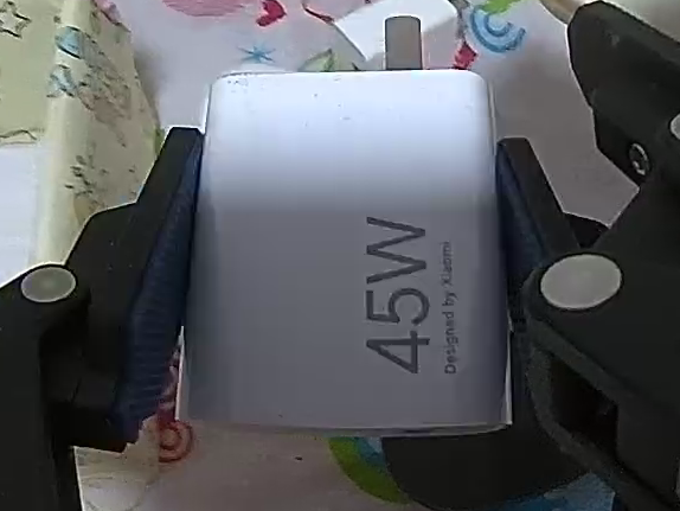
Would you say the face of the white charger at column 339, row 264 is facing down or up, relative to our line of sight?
up
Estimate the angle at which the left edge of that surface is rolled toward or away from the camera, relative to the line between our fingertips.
7 deg away
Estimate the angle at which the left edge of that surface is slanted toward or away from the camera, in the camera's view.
6 deg away
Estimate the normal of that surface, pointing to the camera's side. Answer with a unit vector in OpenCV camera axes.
(-0.11, -0.22, -0.97)
